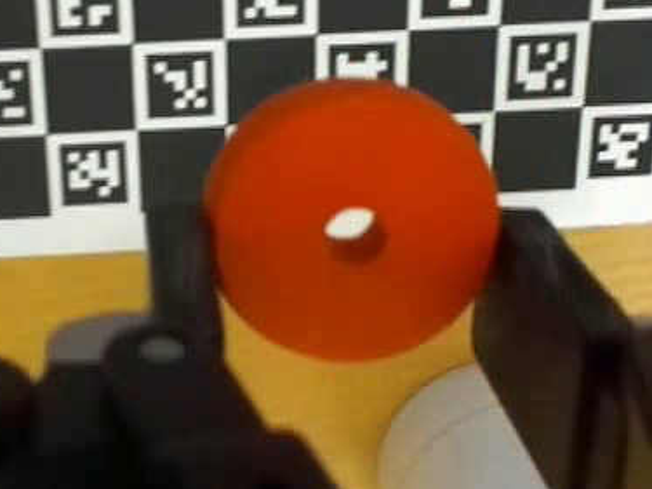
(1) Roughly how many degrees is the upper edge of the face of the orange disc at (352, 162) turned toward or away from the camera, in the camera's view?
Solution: 15 degrees toward the camera.
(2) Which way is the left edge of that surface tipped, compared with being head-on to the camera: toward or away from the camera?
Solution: Toward the camera.
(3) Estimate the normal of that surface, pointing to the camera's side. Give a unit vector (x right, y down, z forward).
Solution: [0.16, 0.32, -0.93]
